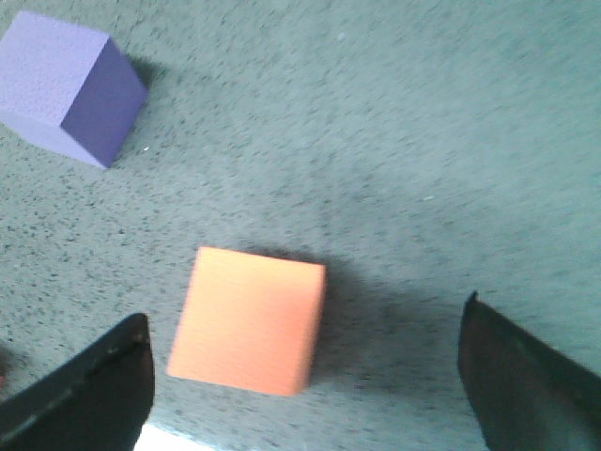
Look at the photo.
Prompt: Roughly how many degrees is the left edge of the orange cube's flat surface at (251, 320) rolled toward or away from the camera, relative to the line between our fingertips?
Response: Away by 2 deg.

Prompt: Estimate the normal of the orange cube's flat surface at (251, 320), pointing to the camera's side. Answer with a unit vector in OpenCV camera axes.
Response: (-0.06, -0.26, -0.96)

